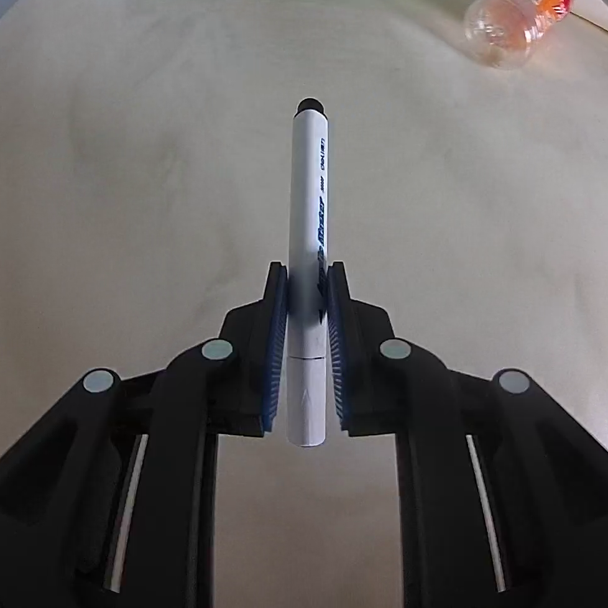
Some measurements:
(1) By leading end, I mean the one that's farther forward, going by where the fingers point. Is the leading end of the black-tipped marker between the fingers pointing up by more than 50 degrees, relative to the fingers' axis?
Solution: yes
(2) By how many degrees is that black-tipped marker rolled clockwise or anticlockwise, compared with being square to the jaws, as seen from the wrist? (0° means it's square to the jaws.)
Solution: 0 degrees
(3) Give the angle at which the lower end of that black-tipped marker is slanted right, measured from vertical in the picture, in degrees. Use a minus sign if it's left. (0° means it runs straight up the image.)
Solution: -1
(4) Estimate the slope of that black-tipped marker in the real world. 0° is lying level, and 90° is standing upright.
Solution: 13 degrees
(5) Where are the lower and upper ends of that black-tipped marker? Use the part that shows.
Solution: [306, 447] and [309, 98]
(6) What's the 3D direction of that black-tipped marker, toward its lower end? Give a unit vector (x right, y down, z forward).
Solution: [-0.01, 1.00, 0.01]
